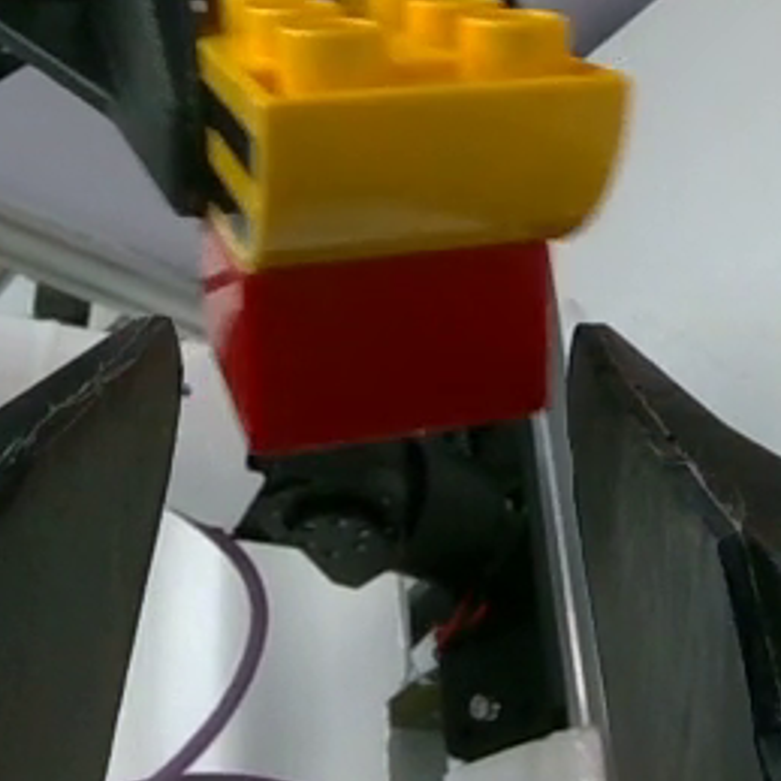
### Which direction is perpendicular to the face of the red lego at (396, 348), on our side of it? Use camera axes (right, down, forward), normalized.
[0.23, 0.45, -0.86]

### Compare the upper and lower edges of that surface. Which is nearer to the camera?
The upper edge.

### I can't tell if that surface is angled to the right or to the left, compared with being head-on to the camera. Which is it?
To the right.

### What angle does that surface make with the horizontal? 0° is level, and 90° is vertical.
82 degrees.

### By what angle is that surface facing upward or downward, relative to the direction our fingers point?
32 degrees upward.

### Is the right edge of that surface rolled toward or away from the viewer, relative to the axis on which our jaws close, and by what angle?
15 degrees away from the viewer.

